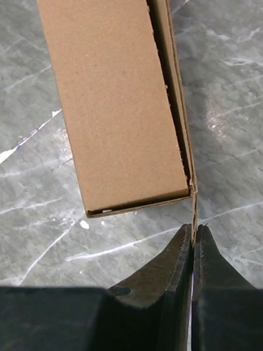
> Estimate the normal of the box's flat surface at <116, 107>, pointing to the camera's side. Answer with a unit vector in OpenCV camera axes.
(-0.22, -0.06, -0.97)
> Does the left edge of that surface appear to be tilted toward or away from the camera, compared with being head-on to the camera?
Away
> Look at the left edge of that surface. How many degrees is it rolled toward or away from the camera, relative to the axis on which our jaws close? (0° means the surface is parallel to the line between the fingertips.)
1 degree toward
